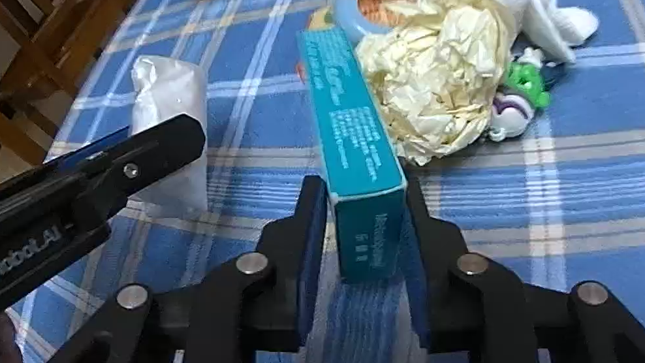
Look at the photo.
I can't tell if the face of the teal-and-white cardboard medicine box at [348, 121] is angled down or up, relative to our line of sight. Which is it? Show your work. Normal (right, down, forward): x=-0.08, y=-0.65, z=-0.75
Result: Up
